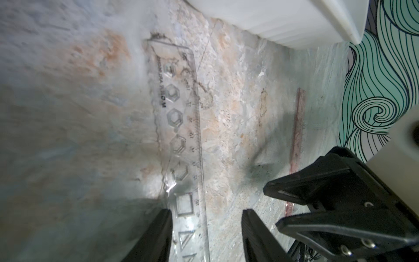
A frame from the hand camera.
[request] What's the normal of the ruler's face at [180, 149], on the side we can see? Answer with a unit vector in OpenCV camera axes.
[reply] x=0.66, y=0.10, z=-0.74
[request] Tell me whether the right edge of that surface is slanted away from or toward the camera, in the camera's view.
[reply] Away.
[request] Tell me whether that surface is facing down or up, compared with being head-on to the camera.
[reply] Down.
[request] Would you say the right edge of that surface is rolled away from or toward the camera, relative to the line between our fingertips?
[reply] Away.
